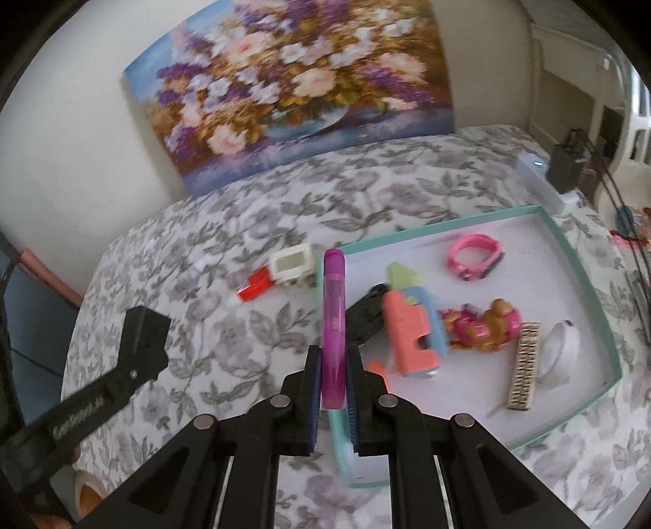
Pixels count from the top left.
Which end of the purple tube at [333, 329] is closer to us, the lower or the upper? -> Lower.
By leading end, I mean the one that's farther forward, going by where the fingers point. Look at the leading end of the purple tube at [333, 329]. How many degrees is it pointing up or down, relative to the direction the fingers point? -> Up by 51°.
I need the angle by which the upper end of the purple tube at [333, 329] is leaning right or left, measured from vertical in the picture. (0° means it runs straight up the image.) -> Right by 1°.
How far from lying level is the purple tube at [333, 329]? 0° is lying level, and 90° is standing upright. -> 6°.
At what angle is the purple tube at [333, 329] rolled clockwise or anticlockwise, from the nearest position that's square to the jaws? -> Clockwise by 1°.
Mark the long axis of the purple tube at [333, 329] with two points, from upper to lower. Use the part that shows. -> [333, 248] and [332, 409]
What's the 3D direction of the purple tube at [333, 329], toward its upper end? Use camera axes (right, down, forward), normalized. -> x=0.02, y=-0.88, z=0.48
